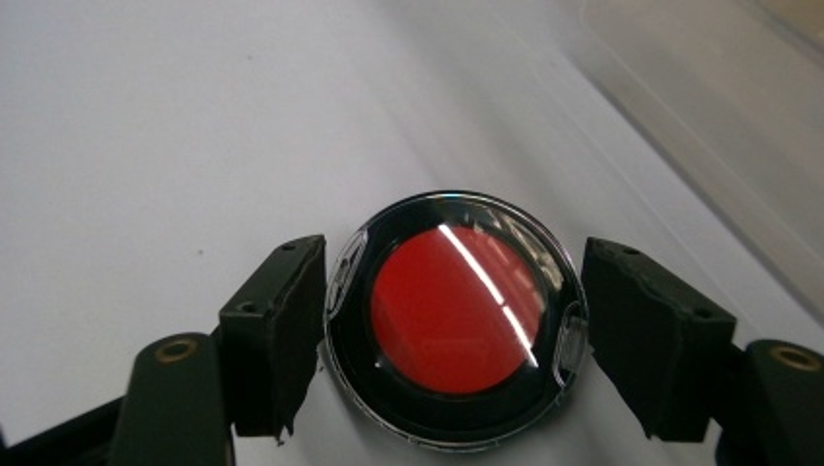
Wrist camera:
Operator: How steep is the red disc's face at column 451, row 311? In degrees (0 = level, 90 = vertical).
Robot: 1°
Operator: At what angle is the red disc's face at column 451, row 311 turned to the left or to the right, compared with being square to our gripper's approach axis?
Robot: left by 5°
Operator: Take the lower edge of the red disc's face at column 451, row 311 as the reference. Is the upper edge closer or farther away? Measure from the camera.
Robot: farther away
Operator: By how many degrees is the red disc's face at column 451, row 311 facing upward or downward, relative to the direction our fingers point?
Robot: up by 42°
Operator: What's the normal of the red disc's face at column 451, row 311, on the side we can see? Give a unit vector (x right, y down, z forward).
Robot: (-0.05, -0.41, -0.91)
